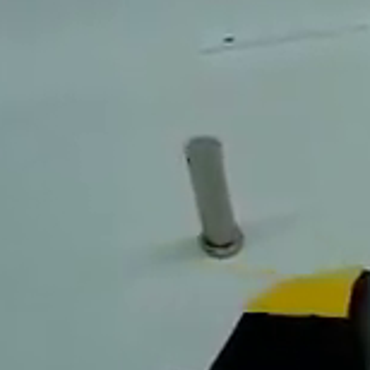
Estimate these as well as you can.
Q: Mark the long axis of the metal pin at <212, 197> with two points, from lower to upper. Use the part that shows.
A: <226, 256> and <201, 137>
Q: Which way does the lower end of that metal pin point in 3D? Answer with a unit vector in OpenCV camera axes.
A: (0.17, 0.80, 0.57)
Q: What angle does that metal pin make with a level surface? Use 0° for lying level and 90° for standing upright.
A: 88 deg
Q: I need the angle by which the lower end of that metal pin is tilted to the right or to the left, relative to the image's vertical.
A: 12 deg to the right
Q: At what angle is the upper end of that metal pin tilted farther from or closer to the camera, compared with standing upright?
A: 2 deg farther from the camera
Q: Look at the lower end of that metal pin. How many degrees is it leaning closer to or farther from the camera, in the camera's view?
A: 37 deg farther from the camera
